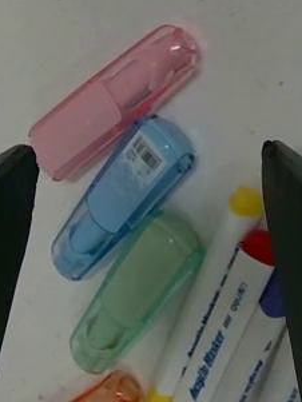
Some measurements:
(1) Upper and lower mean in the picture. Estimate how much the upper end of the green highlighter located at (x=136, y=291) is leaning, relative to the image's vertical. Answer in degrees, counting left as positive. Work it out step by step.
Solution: Ends: upper (x=187, y=223); lower (x=79, y=366)
Result: -37
